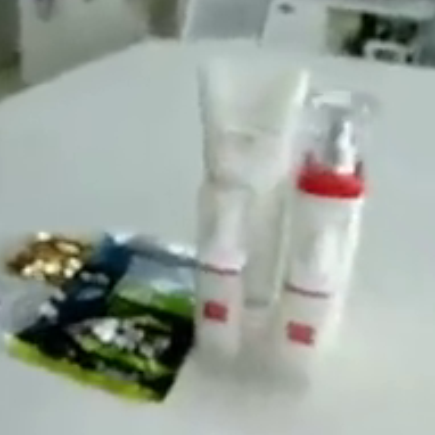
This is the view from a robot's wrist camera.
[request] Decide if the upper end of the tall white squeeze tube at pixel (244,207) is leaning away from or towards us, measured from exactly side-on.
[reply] Towards
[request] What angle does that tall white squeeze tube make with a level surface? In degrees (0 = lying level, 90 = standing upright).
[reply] 73°
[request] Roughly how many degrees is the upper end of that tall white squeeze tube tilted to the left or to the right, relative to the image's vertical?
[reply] Right by 5°
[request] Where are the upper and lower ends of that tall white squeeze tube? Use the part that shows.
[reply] (255,59) and (229,353)
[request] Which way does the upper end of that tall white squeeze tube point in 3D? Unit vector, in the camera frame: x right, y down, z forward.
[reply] (0.07, -0.96, -0.26)
